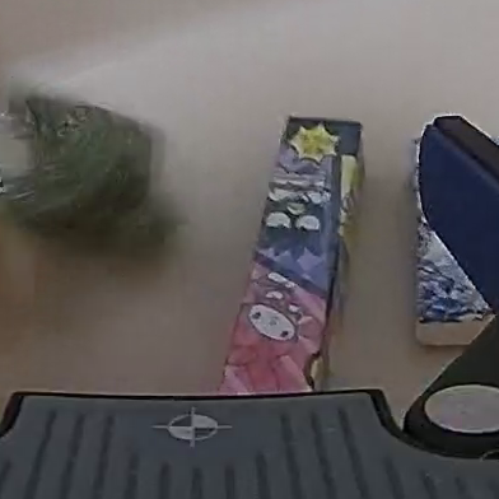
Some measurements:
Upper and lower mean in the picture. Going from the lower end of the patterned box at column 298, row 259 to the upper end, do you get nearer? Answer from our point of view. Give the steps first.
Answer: Ends: upper column 323, row 117; lower column 271, row 400
Axis, lower to upper (right, down, forward): x=0.18, y=-0.87, z=0.47
Result: no
